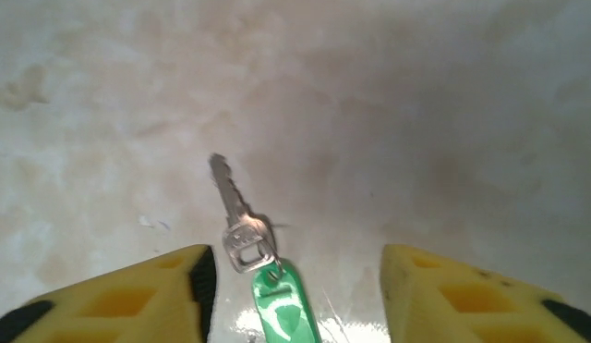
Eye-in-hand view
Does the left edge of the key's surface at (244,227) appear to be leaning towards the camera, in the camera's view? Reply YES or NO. NO
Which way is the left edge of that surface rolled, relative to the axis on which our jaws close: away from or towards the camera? Away.
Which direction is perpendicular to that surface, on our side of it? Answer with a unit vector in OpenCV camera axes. (-0.44, 0.03, -0.90)
